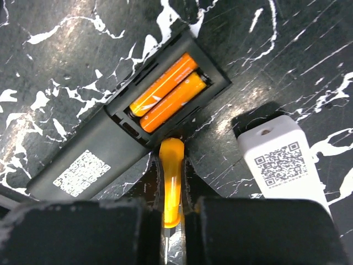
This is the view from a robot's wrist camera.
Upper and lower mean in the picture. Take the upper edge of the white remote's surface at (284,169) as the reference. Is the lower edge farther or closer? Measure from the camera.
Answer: Farther
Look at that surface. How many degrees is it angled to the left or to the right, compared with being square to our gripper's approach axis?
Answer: 0°
